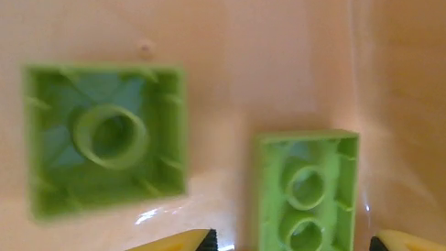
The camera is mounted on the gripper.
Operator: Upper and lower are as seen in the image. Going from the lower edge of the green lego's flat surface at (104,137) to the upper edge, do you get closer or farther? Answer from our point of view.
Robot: closer
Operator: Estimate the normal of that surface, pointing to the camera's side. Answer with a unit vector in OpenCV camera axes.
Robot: [0.15, 0.23, -0.96]
